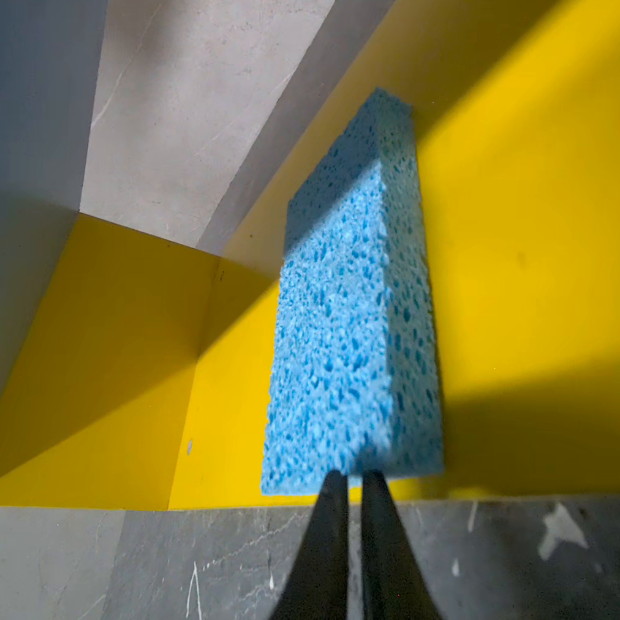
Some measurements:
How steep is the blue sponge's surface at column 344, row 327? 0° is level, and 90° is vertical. 2 degrees
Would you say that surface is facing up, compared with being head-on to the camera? yep
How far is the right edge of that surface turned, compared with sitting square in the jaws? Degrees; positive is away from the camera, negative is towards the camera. -55
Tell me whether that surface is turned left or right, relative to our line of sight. left
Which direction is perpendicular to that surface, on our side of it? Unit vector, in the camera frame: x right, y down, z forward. x=-0.87, y=-0.23, z=-0.44
